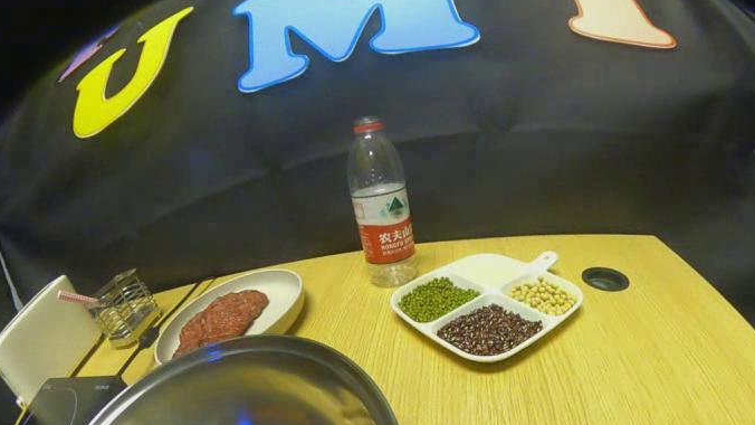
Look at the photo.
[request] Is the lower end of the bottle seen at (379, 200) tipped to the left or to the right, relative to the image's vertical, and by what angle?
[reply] right by 11 deg
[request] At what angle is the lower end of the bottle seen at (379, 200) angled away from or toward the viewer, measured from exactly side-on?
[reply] away by 4 deg
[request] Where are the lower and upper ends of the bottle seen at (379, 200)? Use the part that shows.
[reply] (397, 285) and (363, 117)
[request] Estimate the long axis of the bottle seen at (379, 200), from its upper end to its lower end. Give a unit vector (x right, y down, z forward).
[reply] (0.19, 0.98, 0.10)
